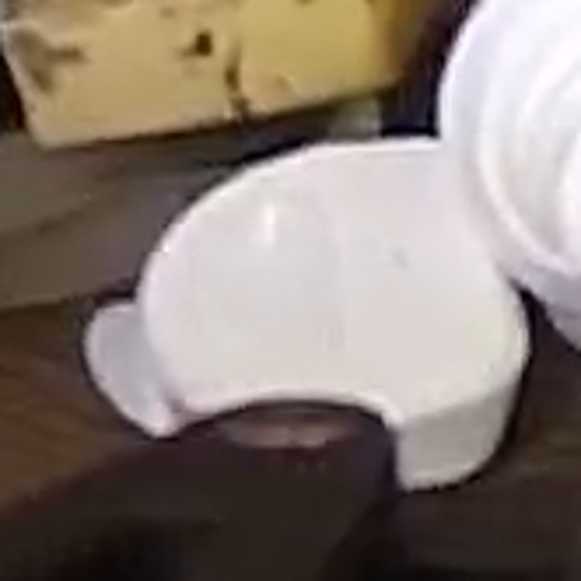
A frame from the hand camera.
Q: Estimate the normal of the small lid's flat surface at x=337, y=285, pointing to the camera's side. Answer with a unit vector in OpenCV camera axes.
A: x=-0.49, y=-0.65, z=-0.58
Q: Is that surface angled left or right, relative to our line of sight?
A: Left
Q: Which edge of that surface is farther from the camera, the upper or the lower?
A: Upper
